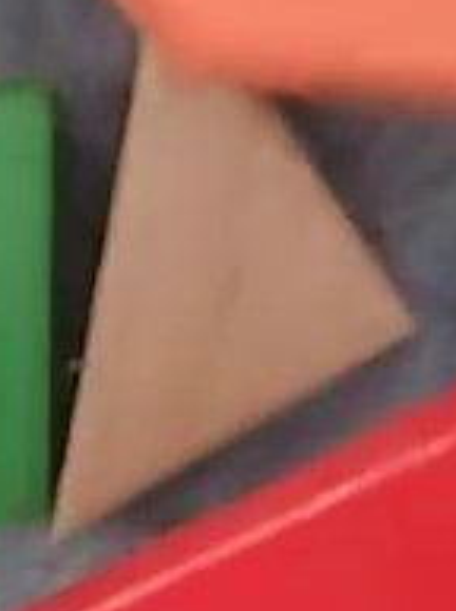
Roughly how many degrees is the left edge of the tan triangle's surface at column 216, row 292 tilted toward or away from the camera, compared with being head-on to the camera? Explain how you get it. Normal (right, down, forward): (0.13, 0.29, -0.95)
Result: toward by 7°
